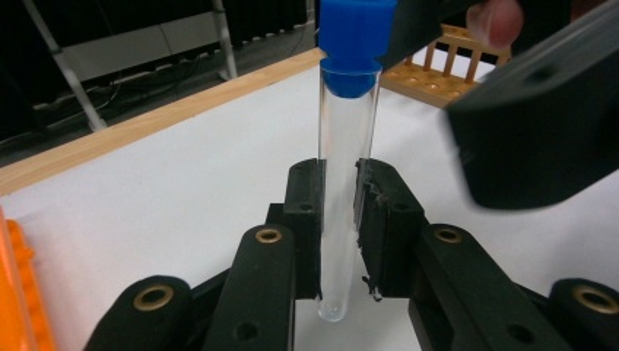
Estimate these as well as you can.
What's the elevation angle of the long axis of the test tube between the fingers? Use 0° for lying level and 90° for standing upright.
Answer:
81°
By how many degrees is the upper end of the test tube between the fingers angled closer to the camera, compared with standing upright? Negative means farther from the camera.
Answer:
-8
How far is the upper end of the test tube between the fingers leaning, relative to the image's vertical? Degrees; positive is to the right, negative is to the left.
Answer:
4
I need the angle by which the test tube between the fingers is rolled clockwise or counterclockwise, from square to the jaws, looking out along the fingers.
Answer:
0°
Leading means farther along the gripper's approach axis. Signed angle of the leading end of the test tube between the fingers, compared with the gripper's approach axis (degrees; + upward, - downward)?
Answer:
-74
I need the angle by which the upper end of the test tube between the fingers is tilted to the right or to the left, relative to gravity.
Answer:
1° to the right
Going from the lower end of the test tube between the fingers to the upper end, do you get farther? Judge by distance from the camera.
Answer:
nope
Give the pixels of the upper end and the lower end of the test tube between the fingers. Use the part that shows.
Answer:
<349, 59> and <333, 320>
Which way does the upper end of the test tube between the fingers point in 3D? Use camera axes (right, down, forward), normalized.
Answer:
x=-0.01, y=-0.83, z=-0.55
